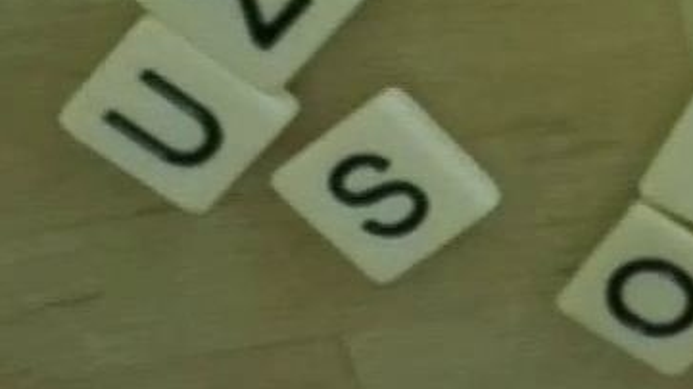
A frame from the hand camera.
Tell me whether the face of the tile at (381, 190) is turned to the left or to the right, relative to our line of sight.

To the left.

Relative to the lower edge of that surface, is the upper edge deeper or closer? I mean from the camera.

Closer.

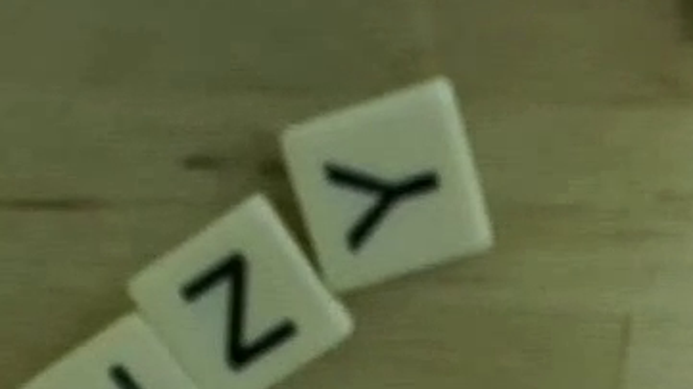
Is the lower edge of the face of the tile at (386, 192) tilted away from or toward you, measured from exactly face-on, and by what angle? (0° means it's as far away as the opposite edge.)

12 deg away from me.

